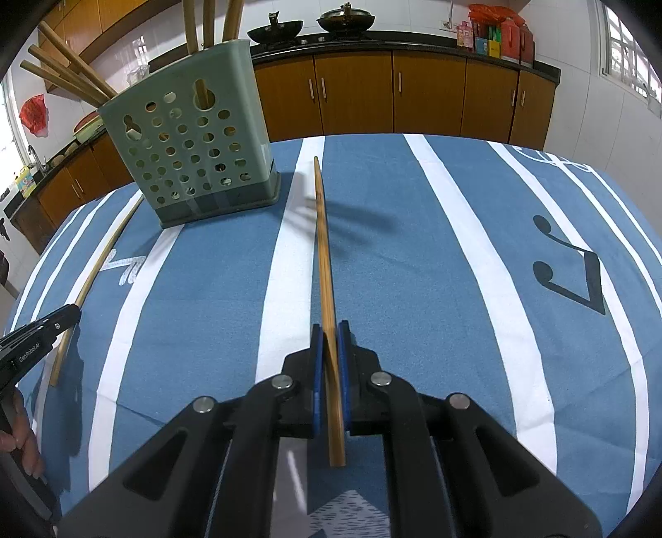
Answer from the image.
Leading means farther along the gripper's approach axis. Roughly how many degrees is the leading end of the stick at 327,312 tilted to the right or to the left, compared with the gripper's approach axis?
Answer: 4° to the left
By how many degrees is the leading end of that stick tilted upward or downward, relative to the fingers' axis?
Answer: 33° upward
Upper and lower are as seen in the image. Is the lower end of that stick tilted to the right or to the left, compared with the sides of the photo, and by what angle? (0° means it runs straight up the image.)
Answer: 4° to the right
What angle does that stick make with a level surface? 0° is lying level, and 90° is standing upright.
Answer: 2°
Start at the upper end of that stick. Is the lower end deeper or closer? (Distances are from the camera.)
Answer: closer
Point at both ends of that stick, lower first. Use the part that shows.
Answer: 338,466 and 318,156
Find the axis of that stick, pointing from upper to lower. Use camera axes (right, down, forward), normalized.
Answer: (0.06, 0.74, -0.67)
